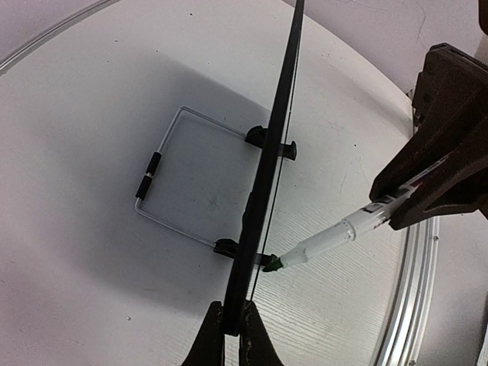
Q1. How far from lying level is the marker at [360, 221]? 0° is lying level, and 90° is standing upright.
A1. 23°.

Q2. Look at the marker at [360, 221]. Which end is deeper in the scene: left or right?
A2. Right.

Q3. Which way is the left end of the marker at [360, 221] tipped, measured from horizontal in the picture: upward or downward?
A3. Down.

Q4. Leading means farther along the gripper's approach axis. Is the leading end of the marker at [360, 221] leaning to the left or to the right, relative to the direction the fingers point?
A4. Right.

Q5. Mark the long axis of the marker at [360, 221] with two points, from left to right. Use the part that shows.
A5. [265, 274] and [449, 157]

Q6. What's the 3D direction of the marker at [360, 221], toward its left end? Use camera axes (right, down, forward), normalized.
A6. (-0.90, 0.43, -0.09)

